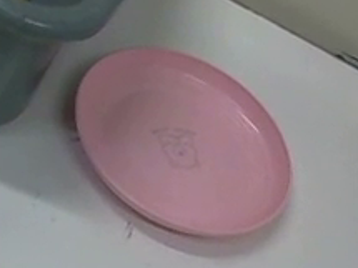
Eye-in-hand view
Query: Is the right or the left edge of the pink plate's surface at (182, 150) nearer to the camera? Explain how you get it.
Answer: Normal (right, down, forward): [0.40, -0.61, -0.68]
Result: left
